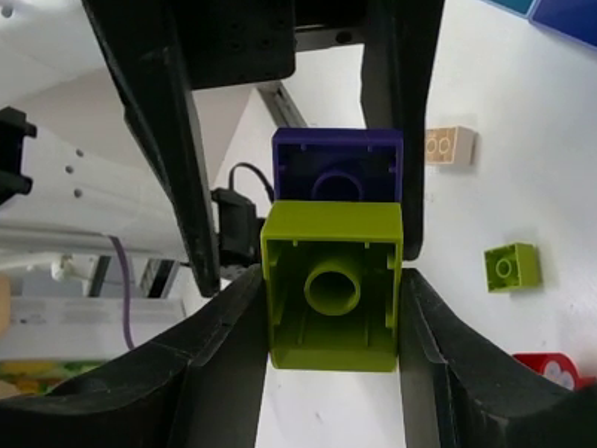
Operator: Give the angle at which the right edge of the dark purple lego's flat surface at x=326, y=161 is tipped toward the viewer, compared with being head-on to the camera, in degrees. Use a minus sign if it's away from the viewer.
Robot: 6
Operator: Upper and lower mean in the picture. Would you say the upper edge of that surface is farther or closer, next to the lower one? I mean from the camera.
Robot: Closer
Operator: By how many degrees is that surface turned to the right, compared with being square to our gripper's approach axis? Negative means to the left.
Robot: -2
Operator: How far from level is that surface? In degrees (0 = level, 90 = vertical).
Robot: 61°
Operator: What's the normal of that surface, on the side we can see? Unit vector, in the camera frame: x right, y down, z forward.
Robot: x=-0.13, y=0.48, z=-0.87
